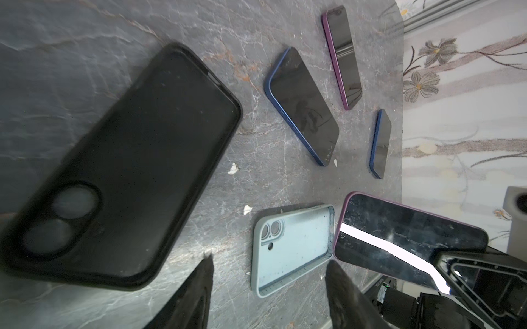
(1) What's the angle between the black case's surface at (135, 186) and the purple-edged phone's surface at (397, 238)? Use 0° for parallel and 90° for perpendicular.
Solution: 44°
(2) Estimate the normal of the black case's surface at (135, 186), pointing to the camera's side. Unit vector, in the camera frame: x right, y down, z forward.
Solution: x=0.66, y=0.01, z=-0.75
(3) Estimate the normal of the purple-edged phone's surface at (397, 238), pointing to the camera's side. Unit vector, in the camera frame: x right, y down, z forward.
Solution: x=-0.05, y=0.05, z=-1.00
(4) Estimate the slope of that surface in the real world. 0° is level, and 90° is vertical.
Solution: 43°
